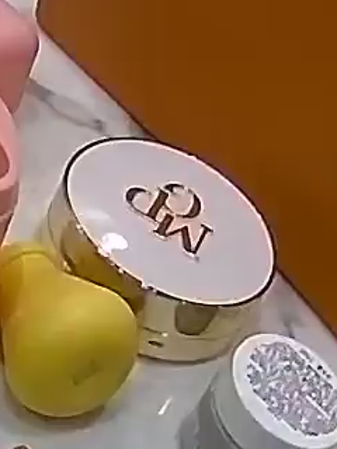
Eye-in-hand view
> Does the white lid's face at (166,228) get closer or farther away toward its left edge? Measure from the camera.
Closer
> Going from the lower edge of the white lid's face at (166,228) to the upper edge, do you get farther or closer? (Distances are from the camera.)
Farther
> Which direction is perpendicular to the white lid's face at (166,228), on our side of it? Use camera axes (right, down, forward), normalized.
[0.40, -0.69, -0.60]
